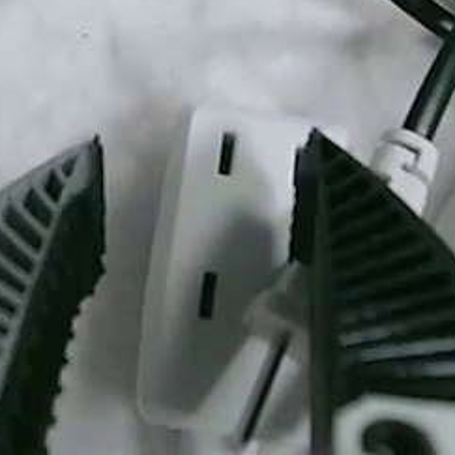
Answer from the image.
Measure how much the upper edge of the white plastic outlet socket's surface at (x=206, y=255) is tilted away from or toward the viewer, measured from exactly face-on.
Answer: 7 degrees away from the viewer.
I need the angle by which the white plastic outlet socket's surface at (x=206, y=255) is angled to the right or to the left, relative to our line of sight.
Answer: 6 degrees to the right.
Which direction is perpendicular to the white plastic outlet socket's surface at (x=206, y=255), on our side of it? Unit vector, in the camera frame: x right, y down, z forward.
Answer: x=0.13, y=-0.15, z=-0.98
